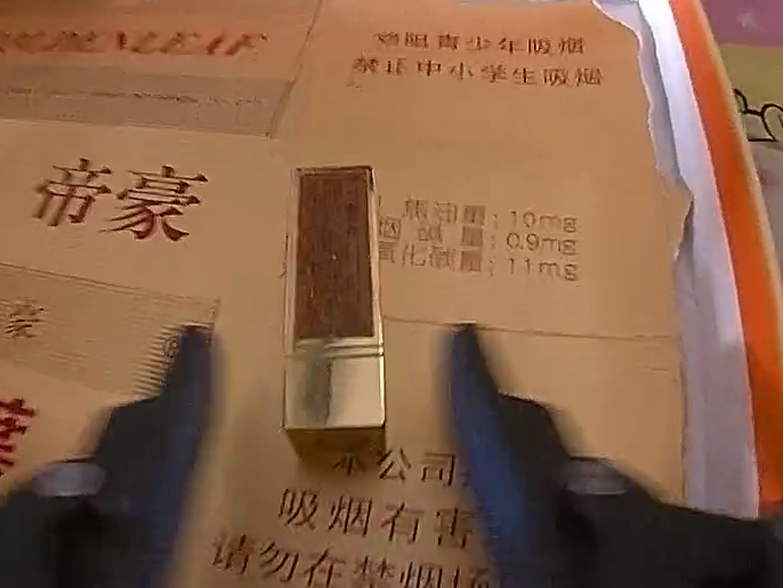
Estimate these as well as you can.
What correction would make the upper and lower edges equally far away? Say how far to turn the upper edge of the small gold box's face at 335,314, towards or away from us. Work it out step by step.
Normal (right, down, forward): (-0.02, -0.49, -0.87)
Result: turn it 28° towards us

